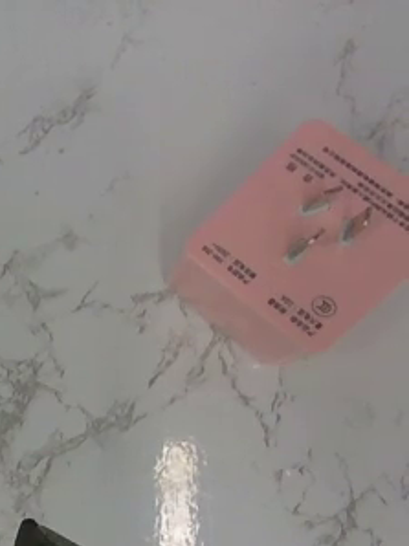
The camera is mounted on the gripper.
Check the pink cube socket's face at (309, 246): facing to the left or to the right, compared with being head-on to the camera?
Right
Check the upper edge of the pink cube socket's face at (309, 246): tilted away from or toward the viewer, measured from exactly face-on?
Away
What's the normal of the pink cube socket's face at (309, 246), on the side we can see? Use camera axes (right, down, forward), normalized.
x=0.12, y=-0.20, z=-0.97
